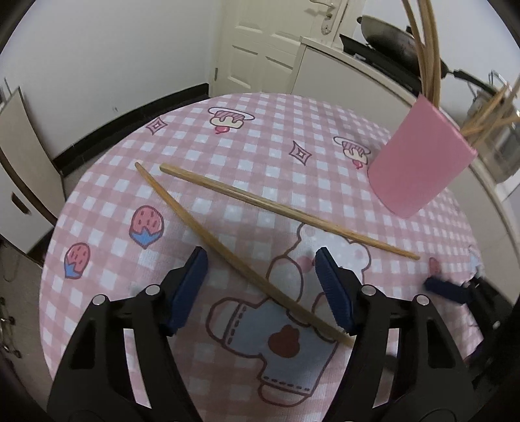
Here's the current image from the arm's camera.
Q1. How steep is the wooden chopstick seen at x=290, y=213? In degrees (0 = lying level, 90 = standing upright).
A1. 0 deg

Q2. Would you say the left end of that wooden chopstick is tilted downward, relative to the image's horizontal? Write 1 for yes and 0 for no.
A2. 0

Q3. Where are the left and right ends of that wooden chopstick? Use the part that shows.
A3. x=159, y=165 and x=419, y=259

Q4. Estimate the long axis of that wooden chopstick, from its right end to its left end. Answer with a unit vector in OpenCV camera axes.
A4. x=-0.94, y=-0.34, z=0.00

